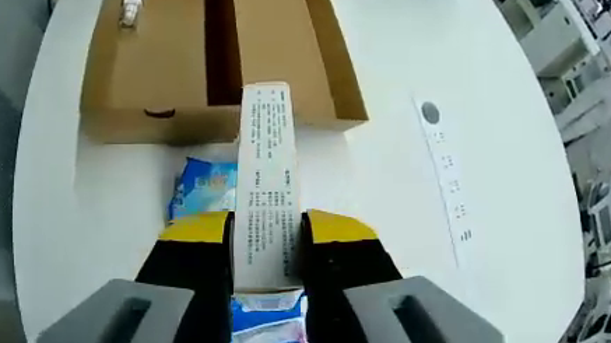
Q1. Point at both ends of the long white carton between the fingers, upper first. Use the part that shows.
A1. column 269, row 82 and column 264, row 292

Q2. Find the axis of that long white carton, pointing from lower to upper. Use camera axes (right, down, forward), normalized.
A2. (-0.05, -0.90, 0.42)

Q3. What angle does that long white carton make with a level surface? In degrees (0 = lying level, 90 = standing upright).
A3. 10°

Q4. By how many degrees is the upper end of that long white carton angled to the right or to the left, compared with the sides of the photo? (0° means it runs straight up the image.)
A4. right by 2°

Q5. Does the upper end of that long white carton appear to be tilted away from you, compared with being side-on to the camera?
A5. yes

